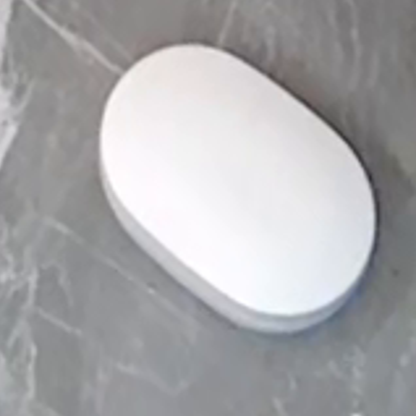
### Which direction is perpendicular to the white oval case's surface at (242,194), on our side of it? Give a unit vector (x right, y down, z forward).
x=0.07, y=-0.25, z=-0.97

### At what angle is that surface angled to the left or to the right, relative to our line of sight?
5° to the right.

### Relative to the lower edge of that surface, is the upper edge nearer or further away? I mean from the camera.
Further away.

